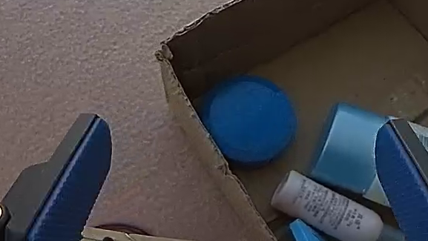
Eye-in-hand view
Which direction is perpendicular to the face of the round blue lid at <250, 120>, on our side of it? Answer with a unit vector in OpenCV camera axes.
[0.07, -0.39, -0.92]
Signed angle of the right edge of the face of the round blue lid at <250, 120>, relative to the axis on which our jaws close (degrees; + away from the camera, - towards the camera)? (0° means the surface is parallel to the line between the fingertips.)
6
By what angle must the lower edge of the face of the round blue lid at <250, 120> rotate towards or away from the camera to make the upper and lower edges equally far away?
turn it 23 degrees away from the camera
